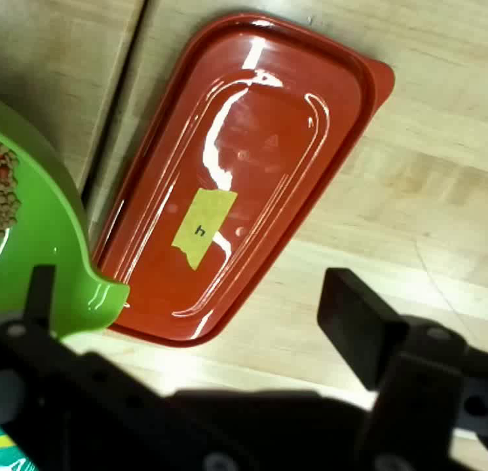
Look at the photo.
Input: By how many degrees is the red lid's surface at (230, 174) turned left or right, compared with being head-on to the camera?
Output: right by 13 degrees
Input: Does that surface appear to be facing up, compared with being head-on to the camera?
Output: no
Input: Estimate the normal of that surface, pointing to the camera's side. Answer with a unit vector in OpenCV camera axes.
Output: (0.20, 0.58, -0.79)
